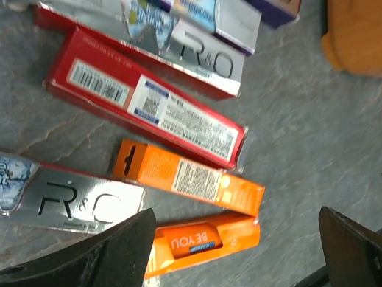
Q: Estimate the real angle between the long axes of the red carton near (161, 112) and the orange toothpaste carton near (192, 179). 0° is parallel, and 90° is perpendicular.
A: 2°
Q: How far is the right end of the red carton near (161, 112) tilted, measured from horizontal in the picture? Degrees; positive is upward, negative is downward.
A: -28
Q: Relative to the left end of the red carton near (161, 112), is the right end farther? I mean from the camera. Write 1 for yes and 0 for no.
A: 1
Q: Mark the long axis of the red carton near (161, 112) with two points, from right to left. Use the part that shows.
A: (247, 157) and (56, 57)
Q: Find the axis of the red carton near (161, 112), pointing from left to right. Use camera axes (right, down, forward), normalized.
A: [0.81, 0.39, 0.45]
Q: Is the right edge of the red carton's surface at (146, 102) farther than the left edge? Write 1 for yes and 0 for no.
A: 1
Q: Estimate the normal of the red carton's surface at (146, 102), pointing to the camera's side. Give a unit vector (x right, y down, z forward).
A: [0.49, -0.02, -0.87]
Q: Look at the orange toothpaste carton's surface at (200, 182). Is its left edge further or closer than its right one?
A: Closer
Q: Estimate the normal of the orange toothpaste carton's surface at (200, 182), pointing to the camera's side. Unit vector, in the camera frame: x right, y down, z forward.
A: [0.48, -0.03, -0.88]
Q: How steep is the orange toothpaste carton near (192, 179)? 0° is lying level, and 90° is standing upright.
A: 1°
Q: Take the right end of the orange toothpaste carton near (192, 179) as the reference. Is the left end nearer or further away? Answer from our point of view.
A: Nearer
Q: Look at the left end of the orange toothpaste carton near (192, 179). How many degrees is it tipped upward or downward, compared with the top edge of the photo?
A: 19° up
